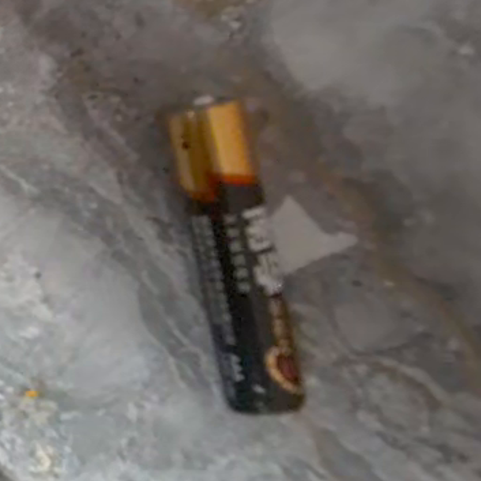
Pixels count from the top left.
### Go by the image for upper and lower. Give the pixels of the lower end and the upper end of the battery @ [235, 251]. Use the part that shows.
[274, 413] and [199, 99]

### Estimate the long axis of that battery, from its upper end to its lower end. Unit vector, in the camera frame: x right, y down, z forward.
x=0.19, y=0.97, z=0.17

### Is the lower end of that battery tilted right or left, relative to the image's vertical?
Right.

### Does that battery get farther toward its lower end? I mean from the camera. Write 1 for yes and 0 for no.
1

